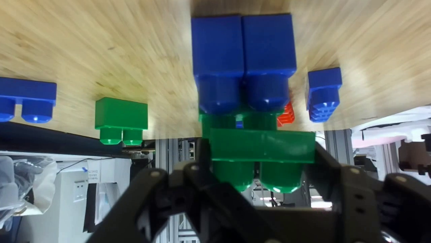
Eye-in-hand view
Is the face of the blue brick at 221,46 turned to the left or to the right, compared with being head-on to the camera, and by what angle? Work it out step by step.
Normal (right, down, forward): x=-0.05, y=-0.13, z=-0.99
Result: 2 degrees left.
